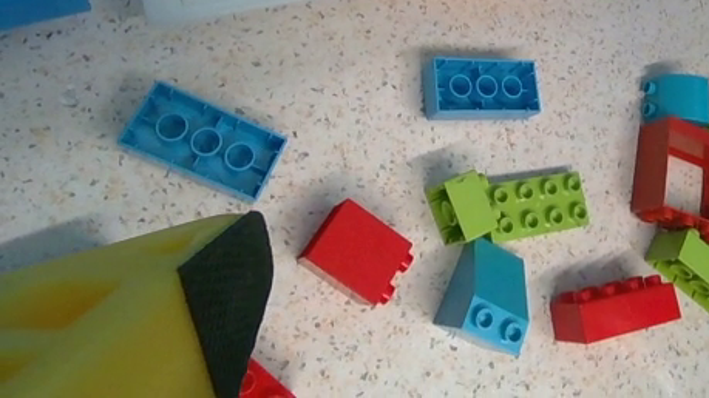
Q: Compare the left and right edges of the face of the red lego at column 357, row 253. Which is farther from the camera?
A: right
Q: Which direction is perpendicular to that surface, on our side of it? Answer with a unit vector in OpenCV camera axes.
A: [0.20, -0.11, -0.97]
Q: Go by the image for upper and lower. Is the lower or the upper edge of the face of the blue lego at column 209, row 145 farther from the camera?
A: upper
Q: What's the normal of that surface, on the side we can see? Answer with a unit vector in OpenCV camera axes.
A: [0.21, -0.16, -0.97]
